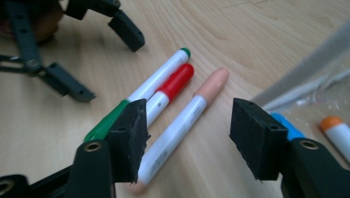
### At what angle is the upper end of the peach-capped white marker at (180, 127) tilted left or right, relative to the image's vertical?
Right by 38 degrees.

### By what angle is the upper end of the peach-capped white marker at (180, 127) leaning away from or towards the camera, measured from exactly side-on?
Away by 27 degrees.

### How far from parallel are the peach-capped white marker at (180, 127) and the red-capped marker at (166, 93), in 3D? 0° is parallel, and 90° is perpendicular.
3 degrees.

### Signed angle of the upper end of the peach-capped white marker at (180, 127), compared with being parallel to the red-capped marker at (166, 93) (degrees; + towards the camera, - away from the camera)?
1

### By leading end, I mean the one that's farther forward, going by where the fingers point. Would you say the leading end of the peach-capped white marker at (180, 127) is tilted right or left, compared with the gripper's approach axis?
Right.

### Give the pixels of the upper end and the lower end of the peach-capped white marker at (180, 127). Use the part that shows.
(225, 68) and (130, 191)

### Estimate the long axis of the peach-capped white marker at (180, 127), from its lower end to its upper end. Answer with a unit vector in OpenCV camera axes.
[0.58, -0.66, 0.48]

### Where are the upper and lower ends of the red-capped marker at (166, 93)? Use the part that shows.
(190, 65) and (141, 122)

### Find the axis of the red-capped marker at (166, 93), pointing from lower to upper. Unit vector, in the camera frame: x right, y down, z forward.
[0.54, -0.67, 0.50]

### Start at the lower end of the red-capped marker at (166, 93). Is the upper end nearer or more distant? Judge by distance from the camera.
More distant.

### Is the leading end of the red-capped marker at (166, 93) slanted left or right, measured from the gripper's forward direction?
Right.

